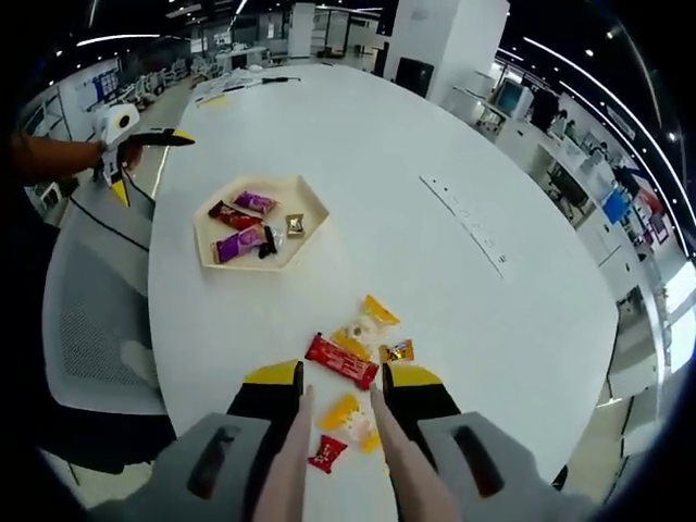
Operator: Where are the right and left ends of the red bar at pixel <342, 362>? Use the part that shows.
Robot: <374, 378> and <310, 344>
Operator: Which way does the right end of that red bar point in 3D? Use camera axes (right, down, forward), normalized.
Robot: (0.88, 0.47, -0.10)
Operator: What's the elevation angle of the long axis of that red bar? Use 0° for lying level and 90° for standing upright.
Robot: 4 degrees
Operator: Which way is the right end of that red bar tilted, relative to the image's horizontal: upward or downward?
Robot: Downward
